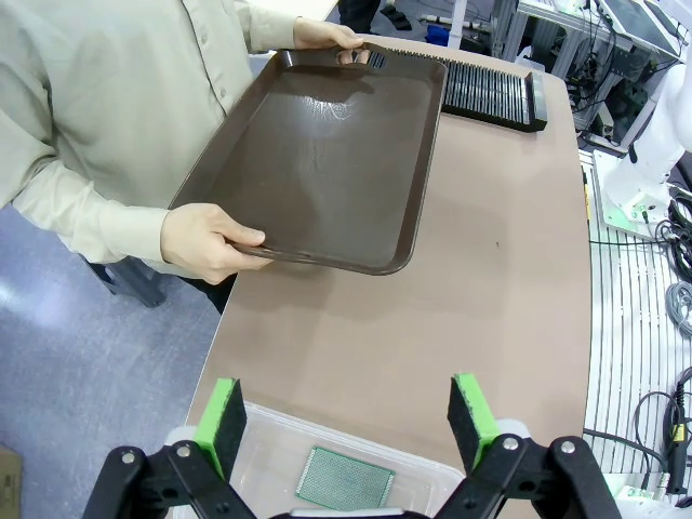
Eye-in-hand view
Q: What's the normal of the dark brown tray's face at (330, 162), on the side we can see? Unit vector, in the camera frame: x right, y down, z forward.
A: [-0.12, -0.46, -0.88]
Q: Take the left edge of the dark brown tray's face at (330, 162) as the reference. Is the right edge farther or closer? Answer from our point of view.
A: closer
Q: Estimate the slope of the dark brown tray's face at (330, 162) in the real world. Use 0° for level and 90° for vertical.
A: 6°
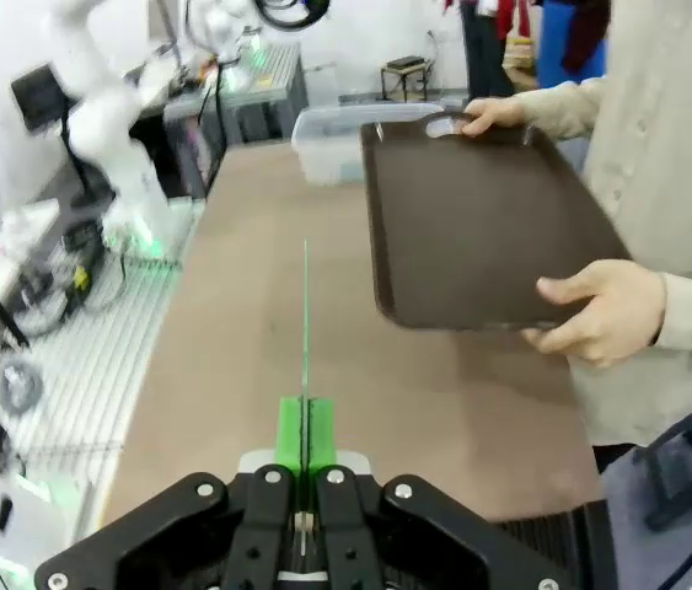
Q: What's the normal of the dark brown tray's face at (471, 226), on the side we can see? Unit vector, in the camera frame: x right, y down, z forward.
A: [-0.03, -0.69, -0.72]
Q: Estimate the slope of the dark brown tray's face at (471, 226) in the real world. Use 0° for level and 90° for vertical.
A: 2°
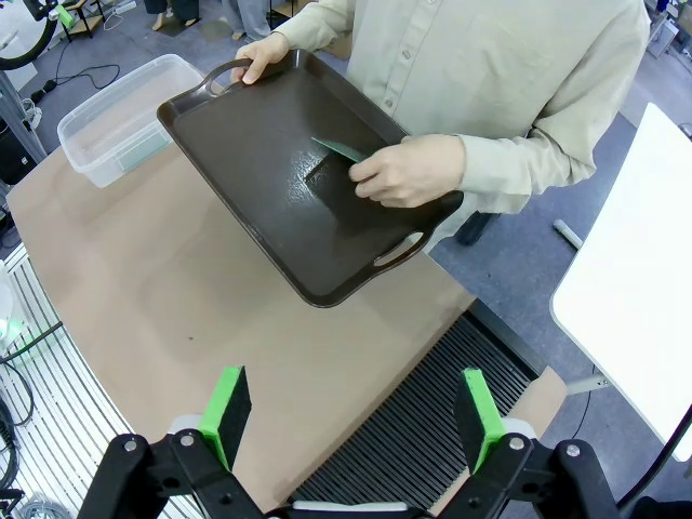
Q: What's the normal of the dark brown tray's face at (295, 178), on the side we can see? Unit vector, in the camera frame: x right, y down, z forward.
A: [0.17, -0.37, -0.91]
